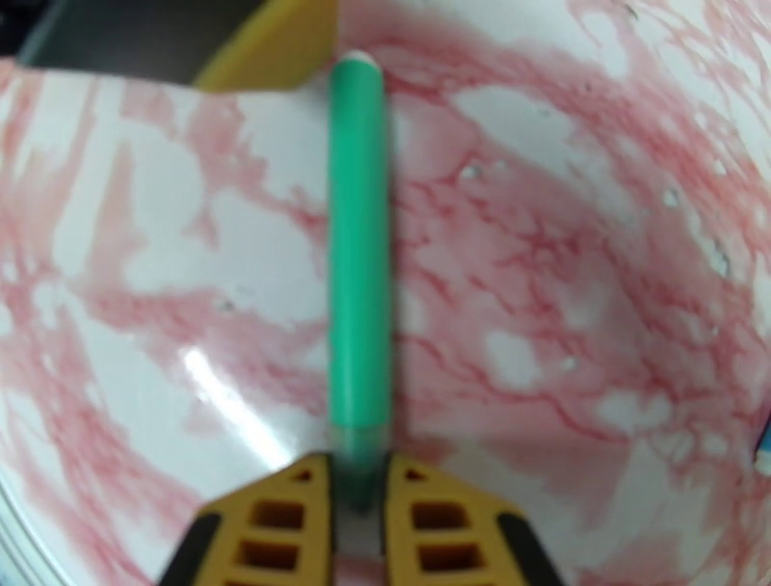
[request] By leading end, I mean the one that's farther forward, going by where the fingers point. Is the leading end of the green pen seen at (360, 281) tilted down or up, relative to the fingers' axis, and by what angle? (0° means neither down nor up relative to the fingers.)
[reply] Up by 55 degrees
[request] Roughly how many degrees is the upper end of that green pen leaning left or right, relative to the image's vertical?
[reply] 0 degrees
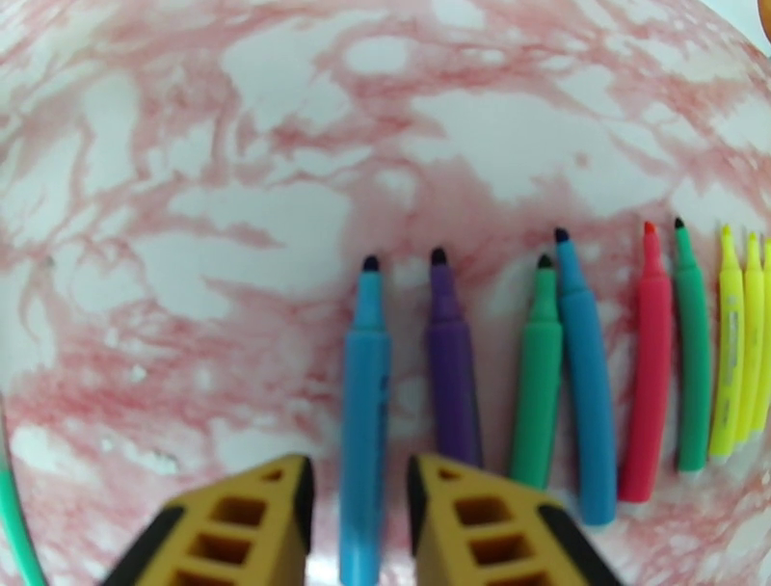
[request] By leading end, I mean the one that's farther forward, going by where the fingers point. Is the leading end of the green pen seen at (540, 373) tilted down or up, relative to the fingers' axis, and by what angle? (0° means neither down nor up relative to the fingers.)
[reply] Up by 49 degrees
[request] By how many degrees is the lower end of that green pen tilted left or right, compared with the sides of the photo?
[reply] Left by 5 degrees
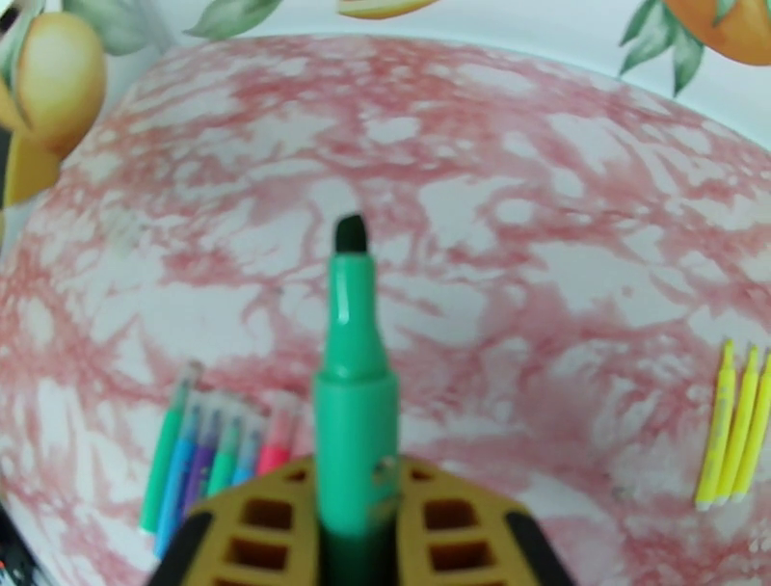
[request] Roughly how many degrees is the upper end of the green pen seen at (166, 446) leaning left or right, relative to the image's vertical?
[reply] Right by 15 degrees
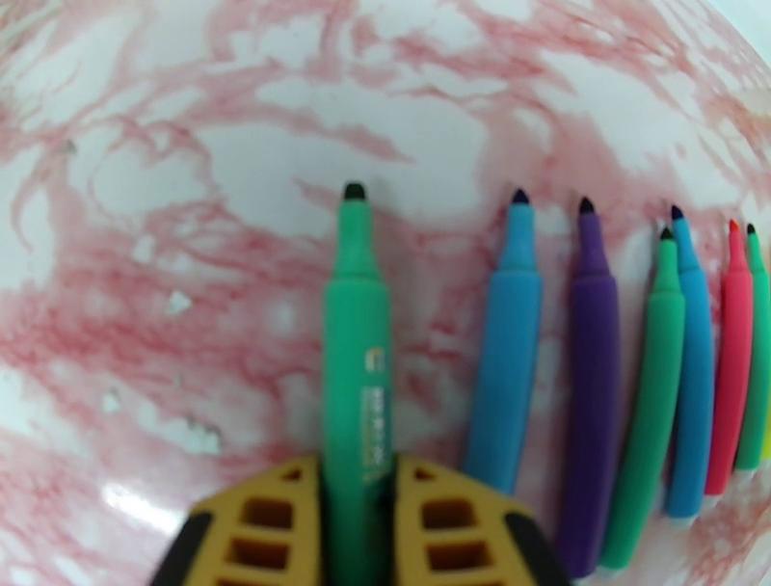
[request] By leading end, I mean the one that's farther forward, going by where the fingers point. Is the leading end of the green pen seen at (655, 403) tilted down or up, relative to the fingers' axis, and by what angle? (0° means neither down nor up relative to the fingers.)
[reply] Up by 50 degrees
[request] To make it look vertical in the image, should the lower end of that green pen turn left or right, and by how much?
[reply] Turn it right by 10 degrees
